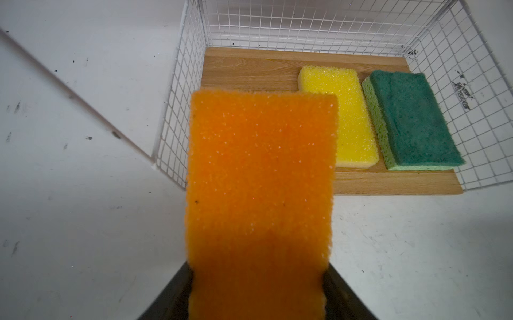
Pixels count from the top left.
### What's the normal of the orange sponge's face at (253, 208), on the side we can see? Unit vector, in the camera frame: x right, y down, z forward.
[0.04, -0.03, -1.00]

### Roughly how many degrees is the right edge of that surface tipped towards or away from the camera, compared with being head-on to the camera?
1 degree away

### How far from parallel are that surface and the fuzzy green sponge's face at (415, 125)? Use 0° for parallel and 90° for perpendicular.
20 degrees

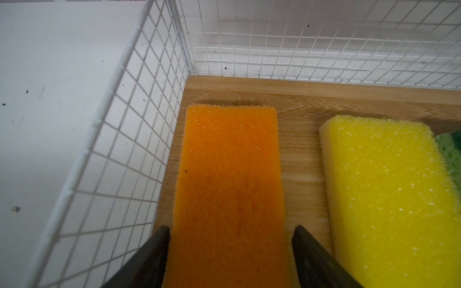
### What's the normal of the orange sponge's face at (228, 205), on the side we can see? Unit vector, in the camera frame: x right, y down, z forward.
[0.00, -0.40, -0.92]

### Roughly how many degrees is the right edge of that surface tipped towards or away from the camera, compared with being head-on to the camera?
1 degree towards

